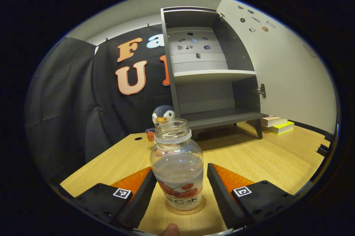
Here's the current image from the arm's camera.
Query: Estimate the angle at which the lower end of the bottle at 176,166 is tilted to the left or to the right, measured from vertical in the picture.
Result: to the right by 11 degrees
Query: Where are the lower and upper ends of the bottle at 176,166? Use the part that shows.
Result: 186,210 and 168,119
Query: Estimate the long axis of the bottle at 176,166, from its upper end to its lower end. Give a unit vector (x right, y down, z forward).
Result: x=0.13, y=0.99, z=-0.03
